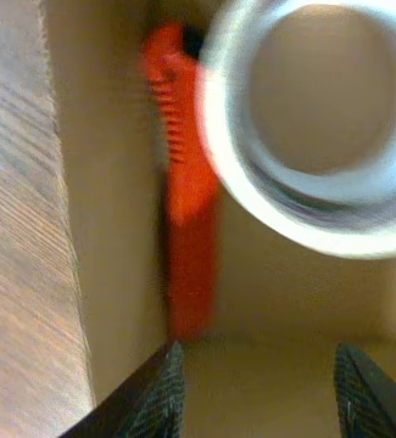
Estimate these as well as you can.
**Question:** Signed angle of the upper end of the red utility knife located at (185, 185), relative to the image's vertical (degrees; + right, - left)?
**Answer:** -5

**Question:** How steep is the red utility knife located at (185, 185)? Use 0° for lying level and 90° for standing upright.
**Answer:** 4 degrees

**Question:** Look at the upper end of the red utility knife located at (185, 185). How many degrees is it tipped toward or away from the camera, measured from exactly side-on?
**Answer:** toward by 19 degrees

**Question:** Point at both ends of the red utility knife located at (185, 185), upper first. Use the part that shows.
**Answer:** (172, 23) and (198, 337)

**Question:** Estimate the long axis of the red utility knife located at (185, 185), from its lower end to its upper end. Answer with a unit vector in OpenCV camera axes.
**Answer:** [-0.07, -0.93, -0.36]

